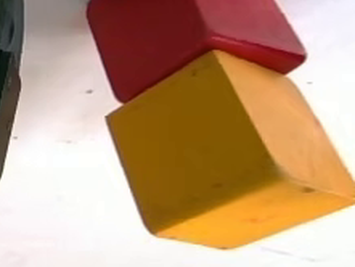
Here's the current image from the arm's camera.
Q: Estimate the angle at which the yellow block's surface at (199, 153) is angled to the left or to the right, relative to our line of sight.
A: 35° to the left.
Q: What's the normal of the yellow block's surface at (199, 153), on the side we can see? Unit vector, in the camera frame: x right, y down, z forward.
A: x=-0.60, y=-0.09, z=-0.80
